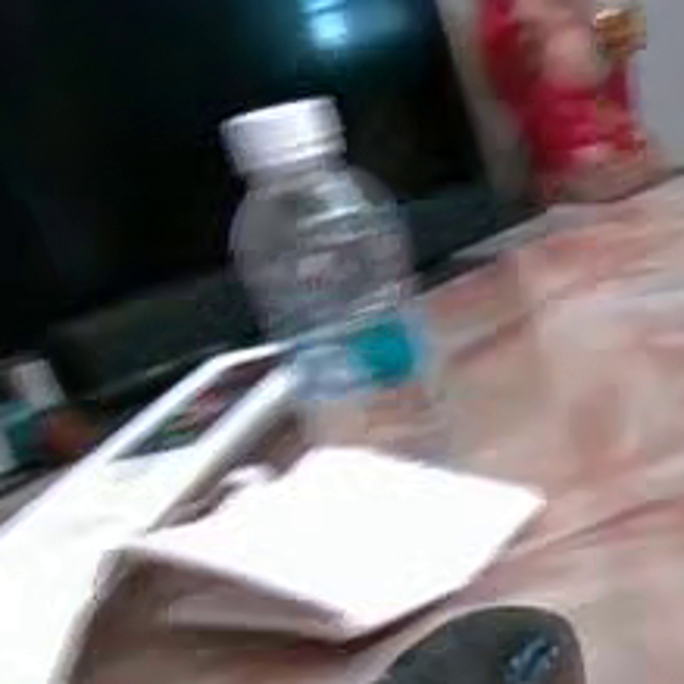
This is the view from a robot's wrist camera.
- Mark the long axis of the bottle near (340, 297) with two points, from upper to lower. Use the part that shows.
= (277, 105) and (396, 469)
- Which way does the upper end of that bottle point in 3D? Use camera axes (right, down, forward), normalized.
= (-0.27, -0.96, 0.01)
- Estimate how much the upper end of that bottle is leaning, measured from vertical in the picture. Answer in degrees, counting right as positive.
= -18
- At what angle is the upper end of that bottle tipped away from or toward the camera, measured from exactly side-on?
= 2 deg away
